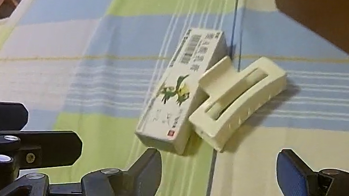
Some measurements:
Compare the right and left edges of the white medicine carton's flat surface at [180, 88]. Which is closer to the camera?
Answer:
the right edge
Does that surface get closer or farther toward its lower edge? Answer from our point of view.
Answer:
closer
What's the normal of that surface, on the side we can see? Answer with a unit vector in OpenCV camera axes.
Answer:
[-0.27, -0.58, -0.77]
